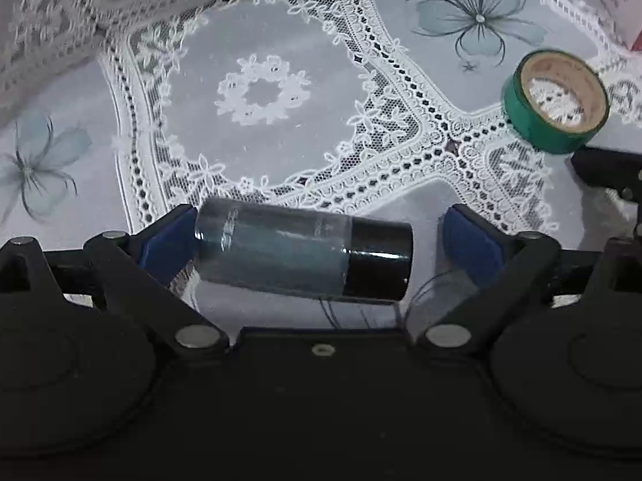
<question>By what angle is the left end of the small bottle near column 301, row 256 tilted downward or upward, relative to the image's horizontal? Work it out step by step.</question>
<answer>Ends: left column 193, row 232; right column 411, row 273
Result: 11 degrees up.</answer>
